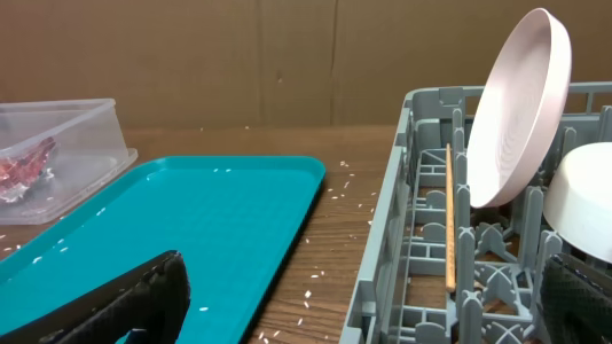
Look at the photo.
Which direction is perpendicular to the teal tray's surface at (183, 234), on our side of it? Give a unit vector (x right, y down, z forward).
(-0.17, -0.86, -0.49)
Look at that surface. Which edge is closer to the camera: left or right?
right
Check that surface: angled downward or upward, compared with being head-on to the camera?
up
